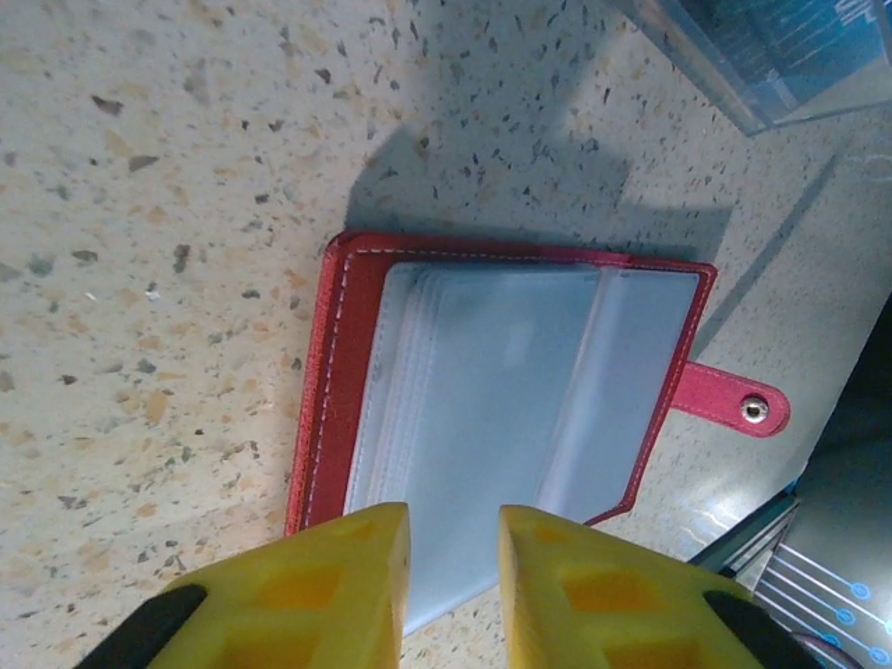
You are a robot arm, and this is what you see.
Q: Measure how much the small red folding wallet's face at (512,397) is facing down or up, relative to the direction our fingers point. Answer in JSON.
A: {"direction": "down", "degrees": 2}
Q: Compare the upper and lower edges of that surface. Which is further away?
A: The lower edge.
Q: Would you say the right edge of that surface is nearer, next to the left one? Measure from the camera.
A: Nope.
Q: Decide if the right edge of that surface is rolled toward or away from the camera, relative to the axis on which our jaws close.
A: Away.
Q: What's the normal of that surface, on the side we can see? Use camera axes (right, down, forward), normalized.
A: [0.70, 0.35, -0.63]
